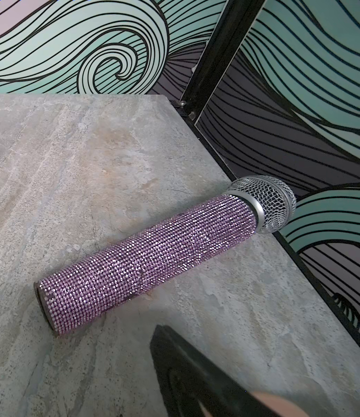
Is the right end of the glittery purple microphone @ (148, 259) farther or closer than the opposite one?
Farther
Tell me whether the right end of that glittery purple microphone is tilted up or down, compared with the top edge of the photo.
Up
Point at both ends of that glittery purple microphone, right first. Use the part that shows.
(291, 188) and (42, 311)
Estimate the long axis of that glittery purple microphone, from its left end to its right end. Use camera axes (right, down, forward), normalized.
[0.65, -0.32, 0.68]
